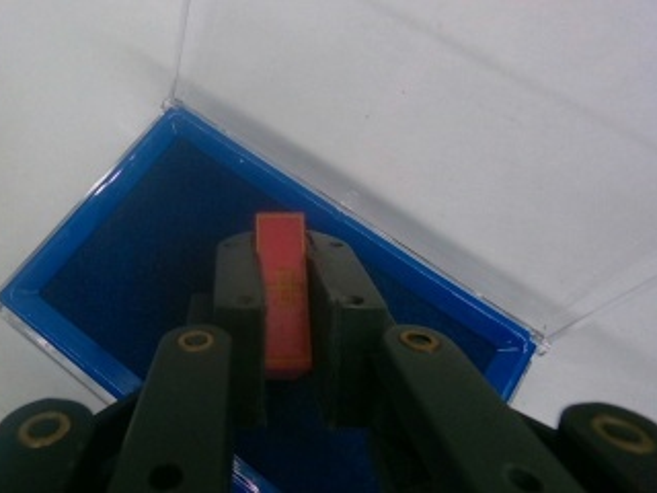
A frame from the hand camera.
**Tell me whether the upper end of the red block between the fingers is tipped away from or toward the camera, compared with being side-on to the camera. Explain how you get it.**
Ends: upper (281,213); lower (291,379)
Axis, lower to upper (right, down, forward): x=-0.09, y=-0.91, z=0.40
Result: away from the camera

